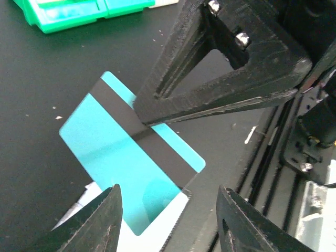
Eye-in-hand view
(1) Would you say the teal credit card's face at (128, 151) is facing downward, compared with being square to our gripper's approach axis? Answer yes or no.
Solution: No.
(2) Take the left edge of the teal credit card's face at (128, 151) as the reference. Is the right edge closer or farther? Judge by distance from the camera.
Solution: Closer.
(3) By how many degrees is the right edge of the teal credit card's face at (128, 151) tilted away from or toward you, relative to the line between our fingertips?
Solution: 18° toward me.
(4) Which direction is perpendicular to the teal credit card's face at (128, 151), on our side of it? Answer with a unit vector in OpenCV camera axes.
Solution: (-0.32, -0.22, -0.92)
